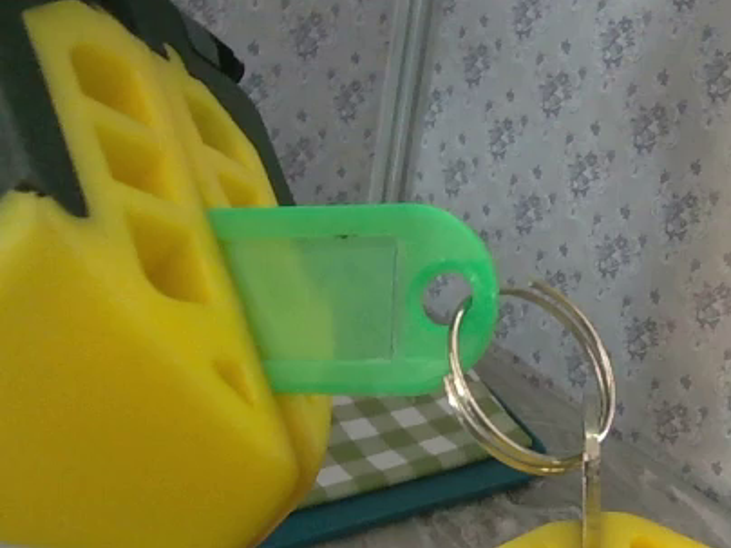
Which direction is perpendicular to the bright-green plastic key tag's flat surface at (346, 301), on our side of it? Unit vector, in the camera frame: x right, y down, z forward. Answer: x=-0.46, y=-0.09, z=-0.89
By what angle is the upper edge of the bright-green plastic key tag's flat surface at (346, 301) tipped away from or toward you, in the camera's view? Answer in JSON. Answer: {"direction": "away", "degrees": 3}
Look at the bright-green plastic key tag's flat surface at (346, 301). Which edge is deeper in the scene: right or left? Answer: left
